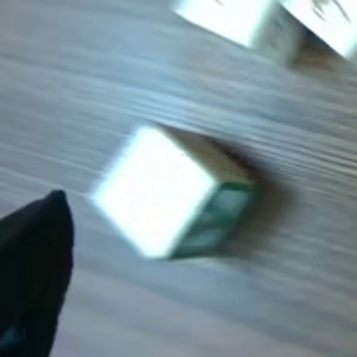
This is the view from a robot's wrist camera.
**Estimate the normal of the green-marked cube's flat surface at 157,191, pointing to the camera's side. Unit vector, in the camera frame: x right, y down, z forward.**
(-0.53, -0.04, -0.85)

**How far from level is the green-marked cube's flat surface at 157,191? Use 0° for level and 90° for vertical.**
2°

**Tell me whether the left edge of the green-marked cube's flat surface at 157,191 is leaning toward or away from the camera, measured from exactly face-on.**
Away from the camera

